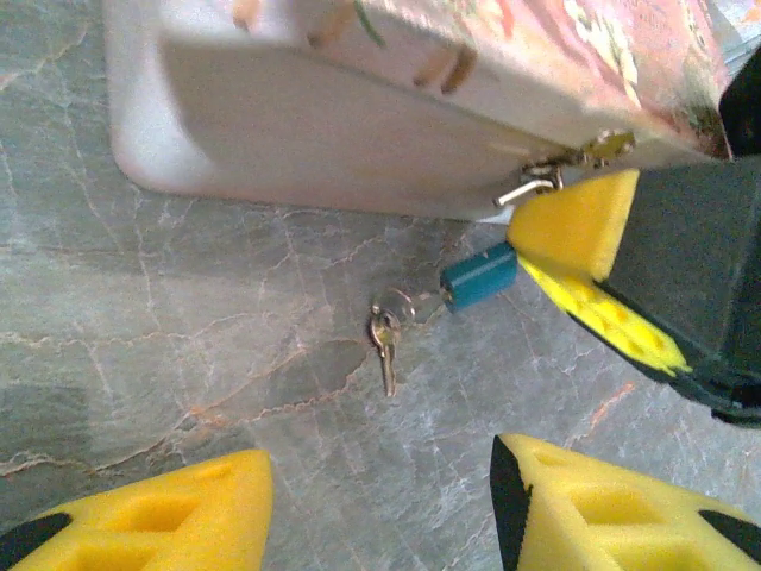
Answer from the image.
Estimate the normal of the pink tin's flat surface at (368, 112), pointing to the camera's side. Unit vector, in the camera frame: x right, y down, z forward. [0.14, 0.98, -0.17]
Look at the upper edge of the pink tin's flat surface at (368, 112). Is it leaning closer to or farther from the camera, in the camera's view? Closer to the camera
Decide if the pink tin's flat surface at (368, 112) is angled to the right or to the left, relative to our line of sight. To the right
